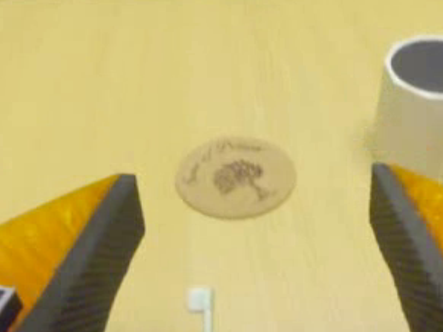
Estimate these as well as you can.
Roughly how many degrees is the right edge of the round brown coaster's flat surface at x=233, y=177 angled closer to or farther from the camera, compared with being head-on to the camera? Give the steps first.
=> Normal (right, down, forward): x=-0.07, y=-0.62, z=-0.78
Result: closer by 4 degrees
